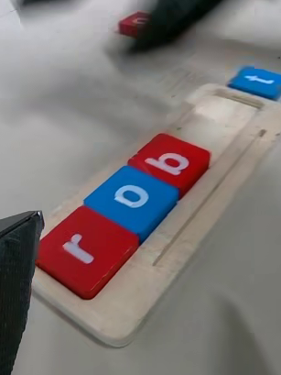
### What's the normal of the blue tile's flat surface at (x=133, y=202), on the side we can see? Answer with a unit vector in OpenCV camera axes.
(-0.01, -0.71, -0.70)

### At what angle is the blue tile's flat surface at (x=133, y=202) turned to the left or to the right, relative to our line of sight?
Left by 2°.

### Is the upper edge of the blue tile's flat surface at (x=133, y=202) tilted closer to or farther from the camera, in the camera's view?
Farther.

